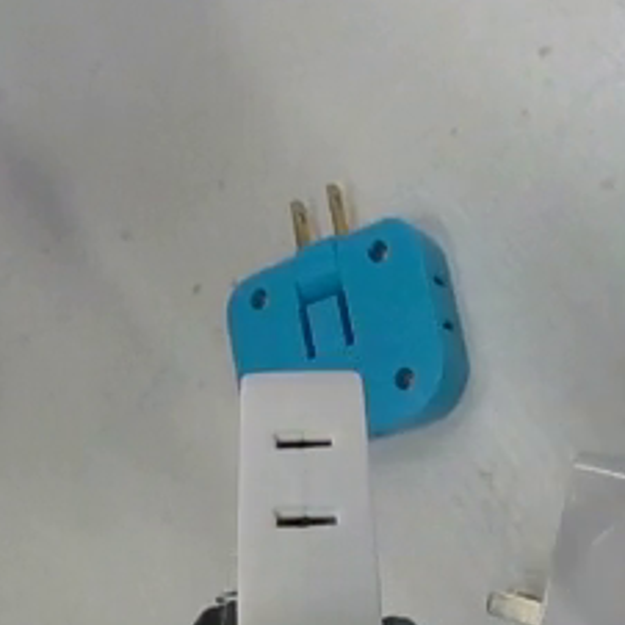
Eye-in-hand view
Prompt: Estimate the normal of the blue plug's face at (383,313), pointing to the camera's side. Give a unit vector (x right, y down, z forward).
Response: [-0.53, -0.19, -0.82]

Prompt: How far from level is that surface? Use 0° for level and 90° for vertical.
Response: 1°

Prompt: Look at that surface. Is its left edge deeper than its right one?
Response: Yes

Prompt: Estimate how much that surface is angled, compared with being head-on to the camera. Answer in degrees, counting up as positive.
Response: 13

